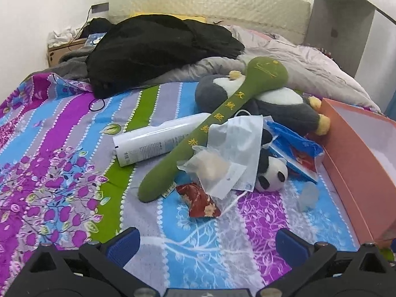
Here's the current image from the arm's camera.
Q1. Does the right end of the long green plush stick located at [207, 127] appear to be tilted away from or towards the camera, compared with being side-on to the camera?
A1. away

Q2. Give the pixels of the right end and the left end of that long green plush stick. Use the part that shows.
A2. [279, 61] and [138, 198]

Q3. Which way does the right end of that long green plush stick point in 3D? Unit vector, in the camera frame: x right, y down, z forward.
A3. (0.64, -0.66, 0.40)

